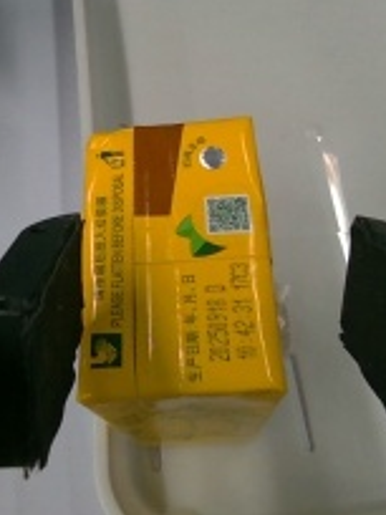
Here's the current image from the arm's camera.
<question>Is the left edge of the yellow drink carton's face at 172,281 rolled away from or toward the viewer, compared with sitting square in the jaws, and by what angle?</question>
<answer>5° away.</answer>
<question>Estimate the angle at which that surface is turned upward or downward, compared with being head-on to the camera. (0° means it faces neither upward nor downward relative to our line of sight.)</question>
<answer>20° up.</answer>
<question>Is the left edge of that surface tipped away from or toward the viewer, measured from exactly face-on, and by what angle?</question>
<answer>3° away.</answer>
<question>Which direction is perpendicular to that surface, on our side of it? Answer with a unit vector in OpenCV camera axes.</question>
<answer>(-0.02, -0.38, -0.93)</answer>
